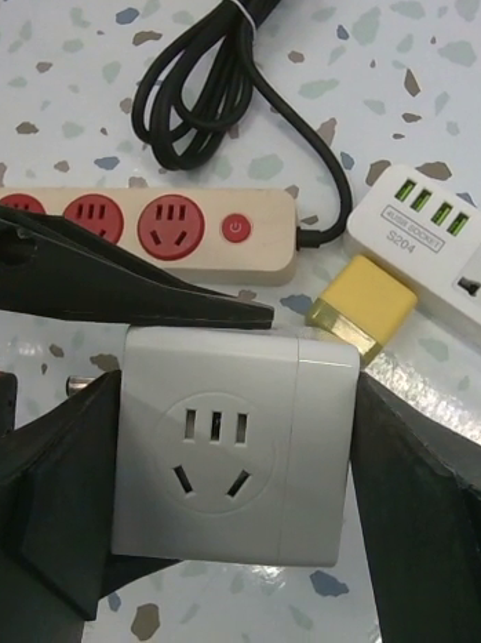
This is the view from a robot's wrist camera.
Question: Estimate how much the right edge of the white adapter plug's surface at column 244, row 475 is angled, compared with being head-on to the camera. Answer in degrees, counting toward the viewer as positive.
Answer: -1

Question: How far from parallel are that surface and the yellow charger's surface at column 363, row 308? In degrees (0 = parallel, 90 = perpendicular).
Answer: 14 degrees.

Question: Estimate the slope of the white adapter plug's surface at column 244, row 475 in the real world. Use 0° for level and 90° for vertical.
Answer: 13 degrees.

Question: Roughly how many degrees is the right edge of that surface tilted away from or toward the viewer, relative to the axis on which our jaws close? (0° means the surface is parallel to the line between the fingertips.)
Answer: Away by 1 degree.

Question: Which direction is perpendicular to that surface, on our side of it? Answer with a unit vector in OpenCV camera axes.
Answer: x=0.02, y=-0.02, z=-1.00

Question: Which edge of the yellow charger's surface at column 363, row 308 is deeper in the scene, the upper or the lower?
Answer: Upper.

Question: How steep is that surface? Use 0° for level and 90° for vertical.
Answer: 2 degrees.

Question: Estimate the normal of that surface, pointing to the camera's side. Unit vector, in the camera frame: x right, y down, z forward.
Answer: x=-0.11, y=-0.22, z=-0.97

